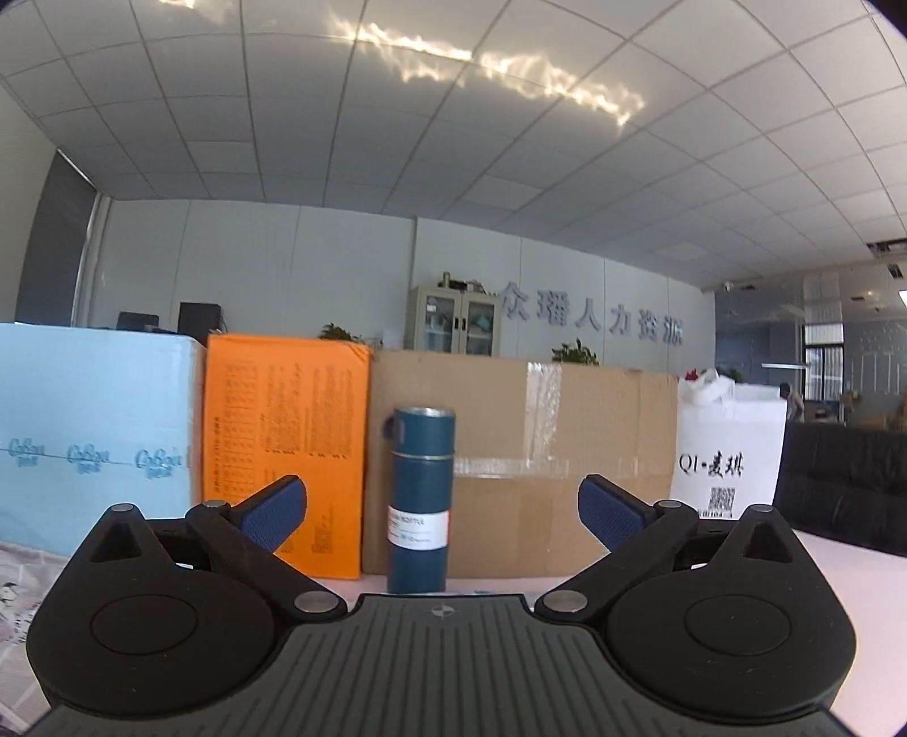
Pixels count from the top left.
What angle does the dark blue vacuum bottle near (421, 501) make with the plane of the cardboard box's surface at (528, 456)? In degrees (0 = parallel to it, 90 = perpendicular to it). 2 degrees
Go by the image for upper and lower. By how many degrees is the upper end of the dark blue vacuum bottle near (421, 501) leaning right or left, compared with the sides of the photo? 1 degree right
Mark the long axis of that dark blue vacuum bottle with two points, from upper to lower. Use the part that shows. (422, 407) and (419, 595)
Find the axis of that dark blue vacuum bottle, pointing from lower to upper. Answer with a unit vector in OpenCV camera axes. (0.02, -1.00, 0.01)
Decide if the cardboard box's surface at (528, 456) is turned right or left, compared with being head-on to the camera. right
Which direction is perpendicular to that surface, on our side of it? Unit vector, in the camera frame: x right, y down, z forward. (0.12, -0.04, -0.99)
